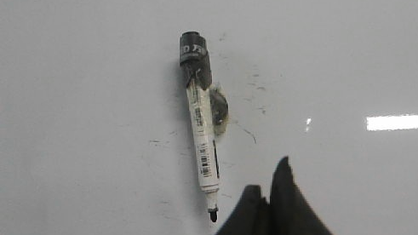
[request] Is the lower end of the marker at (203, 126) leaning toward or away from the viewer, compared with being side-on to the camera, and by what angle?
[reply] 4° toward the viewer.
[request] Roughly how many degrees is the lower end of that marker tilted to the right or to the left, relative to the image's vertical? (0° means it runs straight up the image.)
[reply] 6° to the right.
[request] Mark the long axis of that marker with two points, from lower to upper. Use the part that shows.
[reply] (213, 221) and (192, 31)
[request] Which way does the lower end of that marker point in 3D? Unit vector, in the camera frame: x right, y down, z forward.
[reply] (0.11, 0.99, -0.09)
